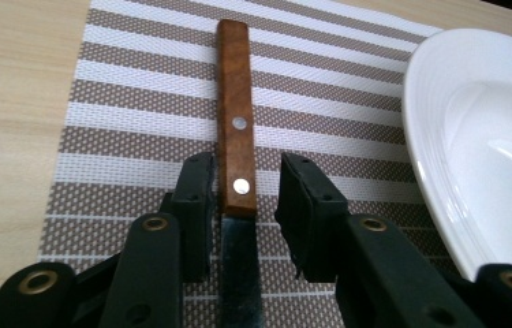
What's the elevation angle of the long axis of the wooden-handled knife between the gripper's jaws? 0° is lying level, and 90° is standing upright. 5 deg
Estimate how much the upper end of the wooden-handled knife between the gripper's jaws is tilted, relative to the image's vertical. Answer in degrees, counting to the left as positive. 1
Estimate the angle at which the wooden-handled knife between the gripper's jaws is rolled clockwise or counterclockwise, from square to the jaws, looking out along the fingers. 0 deg
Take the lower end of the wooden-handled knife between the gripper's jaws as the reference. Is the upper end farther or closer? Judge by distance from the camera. farther
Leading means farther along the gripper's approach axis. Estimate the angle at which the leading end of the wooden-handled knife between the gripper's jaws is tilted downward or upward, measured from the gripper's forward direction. 49 deg upward
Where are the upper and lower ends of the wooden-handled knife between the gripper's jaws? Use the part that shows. (233, 19) and (240, 326)
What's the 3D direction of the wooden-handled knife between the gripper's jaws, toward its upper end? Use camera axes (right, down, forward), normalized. [-0.05, -0.92, 0.40]
